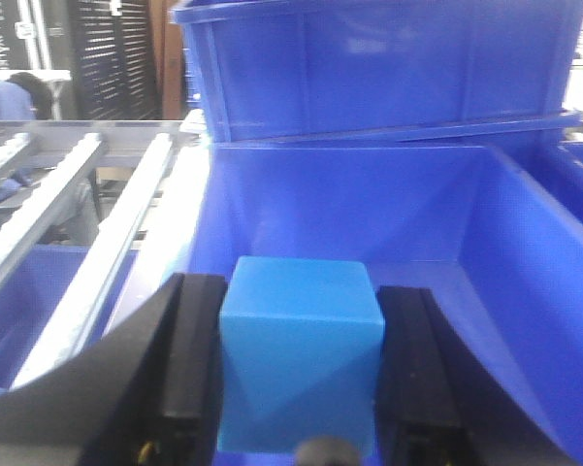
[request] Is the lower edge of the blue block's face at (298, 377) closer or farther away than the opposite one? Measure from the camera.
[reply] Farther away
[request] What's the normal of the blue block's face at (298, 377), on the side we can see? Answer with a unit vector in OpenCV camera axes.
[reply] [-0.02, 0.38, -0.92]
